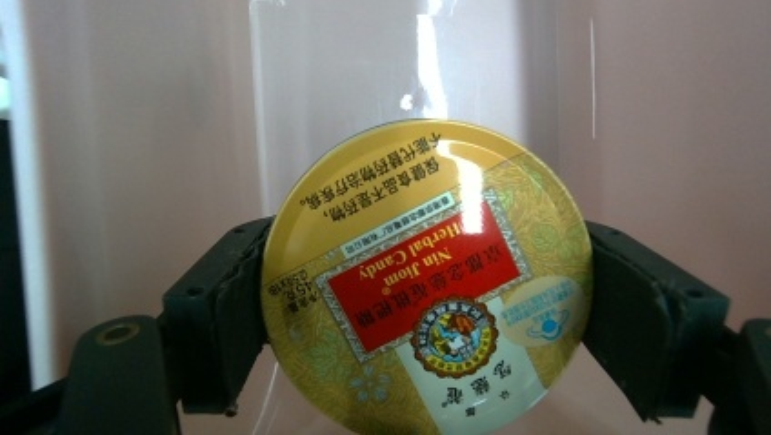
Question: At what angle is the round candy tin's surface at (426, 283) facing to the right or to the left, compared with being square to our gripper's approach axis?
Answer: Right by 2 deg.

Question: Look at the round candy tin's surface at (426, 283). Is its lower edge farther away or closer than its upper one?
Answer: Farther away.

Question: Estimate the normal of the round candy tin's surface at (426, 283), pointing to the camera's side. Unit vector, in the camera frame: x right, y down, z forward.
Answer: x=0.04, y=0.09, z=-0.99

